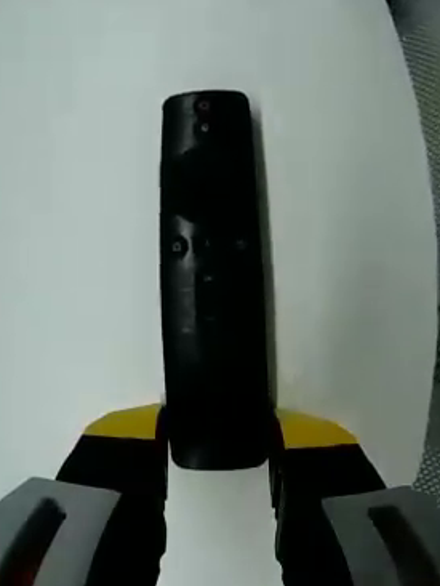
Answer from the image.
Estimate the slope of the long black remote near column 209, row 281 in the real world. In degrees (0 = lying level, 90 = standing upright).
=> 2 deg
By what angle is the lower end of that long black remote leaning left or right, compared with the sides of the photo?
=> right by 2 deg
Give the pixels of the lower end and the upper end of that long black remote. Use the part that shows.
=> column 217, row 469 and column 204, row 92
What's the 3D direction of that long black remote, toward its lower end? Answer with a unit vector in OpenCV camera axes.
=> [0.03, 1.00, 0.01]
